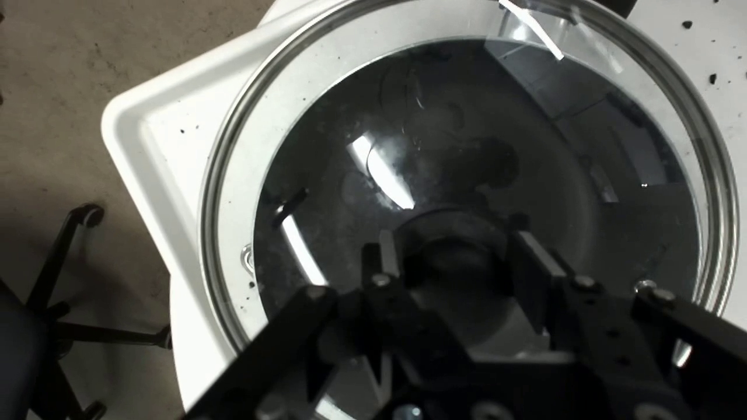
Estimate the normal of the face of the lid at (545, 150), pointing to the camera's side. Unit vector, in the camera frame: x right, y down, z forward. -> [-0.07, 0.01, -1.00]
